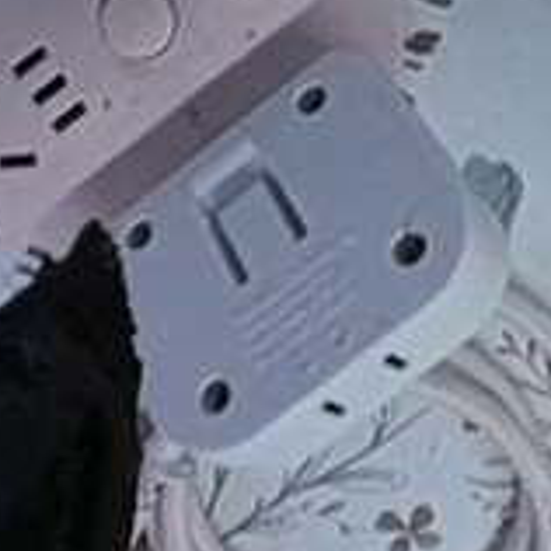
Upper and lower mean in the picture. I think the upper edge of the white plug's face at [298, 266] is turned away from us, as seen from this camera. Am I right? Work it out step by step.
Normal (right, down, forward): [-0.52, -0.33, -0.79]
Result: yes
